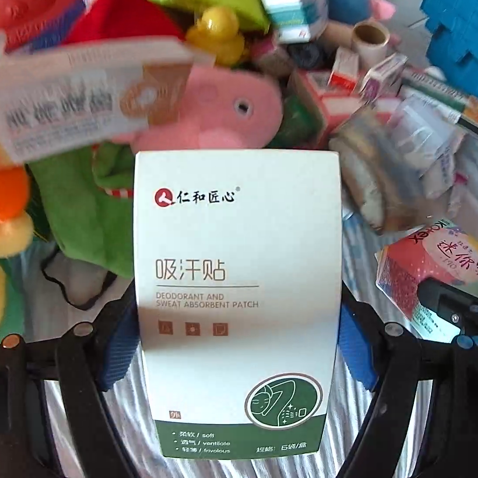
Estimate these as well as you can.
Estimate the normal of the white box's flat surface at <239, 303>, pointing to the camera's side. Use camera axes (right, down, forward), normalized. (0.04, 0.01, -1.00)
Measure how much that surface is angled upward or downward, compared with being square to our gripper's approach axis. Up by 22°
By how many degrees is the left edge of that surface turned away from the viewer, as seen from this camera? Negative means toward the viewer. -2
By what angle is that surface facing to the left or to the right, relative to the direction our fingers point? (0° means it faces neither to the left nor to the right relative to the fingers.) Right by 1°
